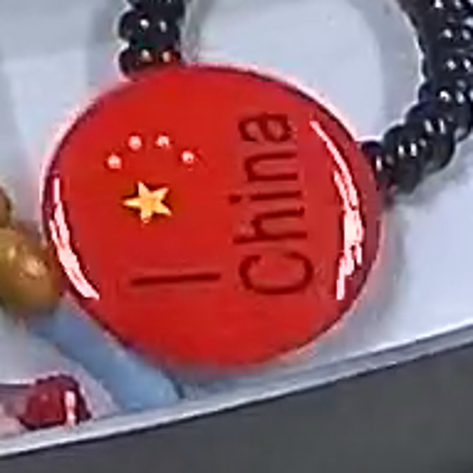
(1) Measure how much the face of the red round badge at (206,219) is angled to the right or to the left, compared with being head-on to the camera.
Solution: 6° to the right
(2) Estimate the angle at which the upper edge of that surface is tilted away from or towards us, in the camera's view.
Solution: 19° away from us
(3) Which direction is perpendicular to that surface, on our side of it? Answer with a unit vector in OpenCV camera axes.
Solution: (0.11, -0.31, -0.94)
